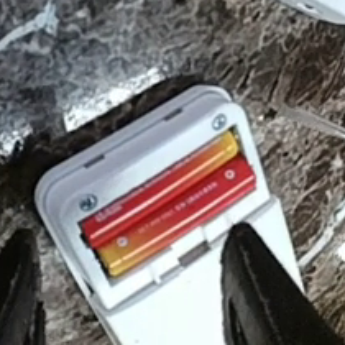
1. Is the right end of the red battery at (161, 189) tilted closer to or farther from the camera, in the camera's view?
farther from the camera
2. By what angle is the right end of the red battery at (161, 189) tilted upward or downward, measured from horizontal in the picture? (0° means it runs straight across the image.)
upward by 33 degrees
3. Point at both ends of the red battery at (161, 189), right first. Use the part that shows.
(237, 139) and (84, 236)
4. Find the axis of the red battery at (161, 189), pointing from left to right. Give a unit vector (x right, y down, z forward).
x=0.80, y=-0.52, z=0.30
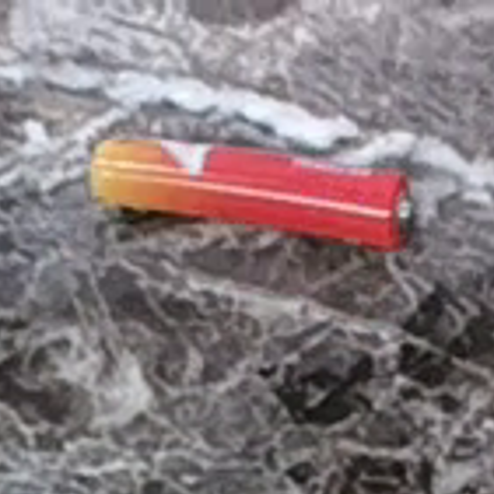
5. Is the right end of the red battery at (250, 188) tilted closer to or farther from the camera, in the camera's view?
closer to the camera
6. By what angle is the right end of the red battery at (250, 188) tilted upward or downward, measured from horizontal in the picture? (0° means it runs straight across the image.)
downward by 9 degrees
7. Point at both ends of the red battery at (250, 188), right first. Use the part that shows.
(407, 217) and (92, 168)
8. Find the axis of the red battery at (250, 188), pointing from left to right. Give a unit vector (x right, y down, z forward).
x=0.93, y=0.14, z=-0.34
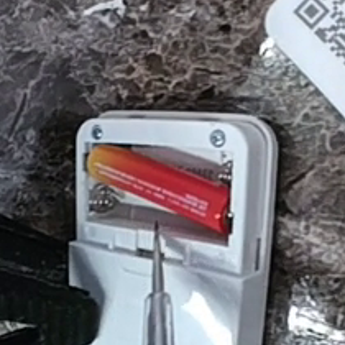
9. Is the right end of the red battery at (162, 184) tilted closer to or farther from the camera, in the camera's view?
closer to the camera
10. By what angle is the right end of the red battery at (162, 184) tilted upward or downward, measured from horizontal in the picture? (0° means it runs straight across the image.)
downward by 22 degrees
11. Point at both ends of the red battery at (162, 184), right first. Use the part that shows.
(236, 215) and (89, 155)
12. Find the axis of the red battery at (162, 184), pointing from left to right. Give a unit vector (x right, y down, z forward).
x=0.81, y=0.32, z=-0.49
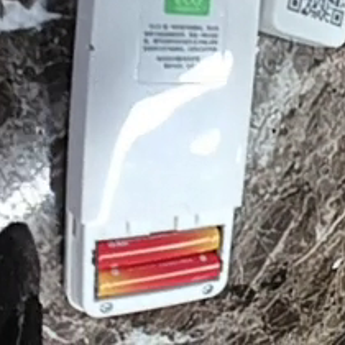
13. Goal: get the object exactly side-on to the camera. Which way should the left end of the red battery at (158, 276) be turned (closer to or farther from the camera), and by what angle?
turn it farther from the camera by 23 degrees
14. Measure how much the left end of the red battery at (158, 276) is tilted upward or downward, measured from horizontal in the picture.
downward by 10 degrees
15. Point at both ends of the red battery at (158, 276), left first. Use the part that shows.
(94, 286) and (221, 264)
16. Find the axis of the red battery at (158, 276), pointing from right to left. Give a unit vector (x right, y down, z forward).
x=-0.89, y=0.09, z=-0.44
